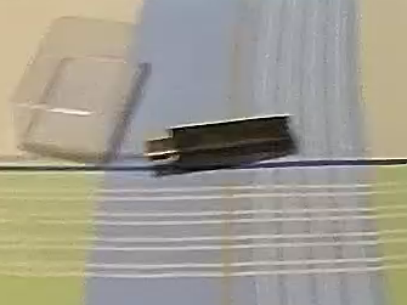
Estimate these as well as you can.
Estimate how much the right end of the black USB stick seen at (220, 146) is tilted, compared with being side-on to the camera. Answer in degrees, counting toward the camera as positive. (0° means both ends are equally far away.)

-6

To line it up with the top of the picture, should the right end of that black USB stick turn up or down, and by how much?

turn it down by 8°

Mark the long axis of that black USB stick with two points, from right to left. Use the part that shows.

(296, 136) and (145, 156)

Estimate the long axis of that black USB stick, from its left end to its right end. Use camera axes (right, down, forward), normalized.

x=0.99, y=-0.13, z=0.09

